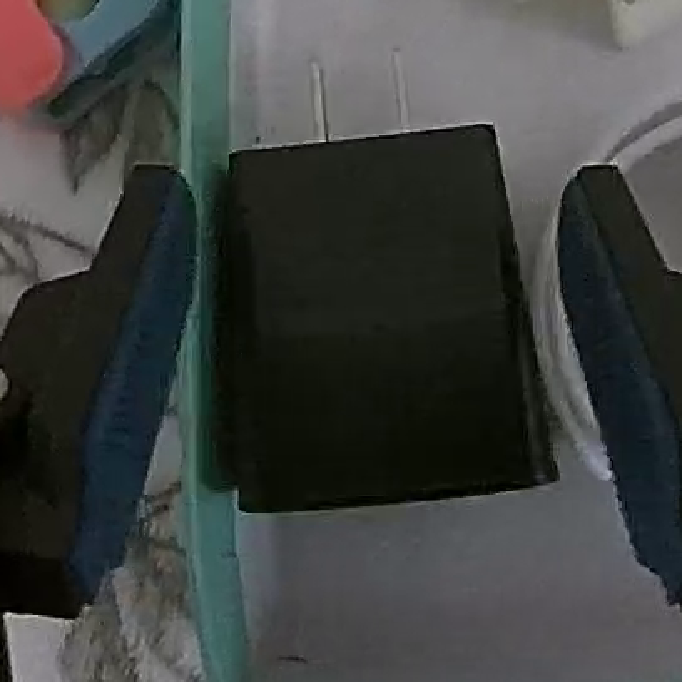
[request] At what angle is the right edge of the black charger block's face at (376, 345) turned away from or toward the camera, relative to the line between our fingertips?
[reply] toward by 8°
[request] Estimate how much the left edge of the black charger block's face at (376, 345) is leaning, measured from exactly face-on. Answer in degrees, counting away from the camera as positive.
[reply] 7
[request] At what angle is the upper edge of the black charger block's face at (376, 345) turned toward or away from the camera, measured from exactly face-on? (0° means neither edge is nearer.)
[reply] away by 3°
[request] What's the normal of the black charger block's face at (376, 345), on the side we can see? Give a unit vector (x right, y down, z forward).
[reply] (-0.15, -0.05, -0.99)
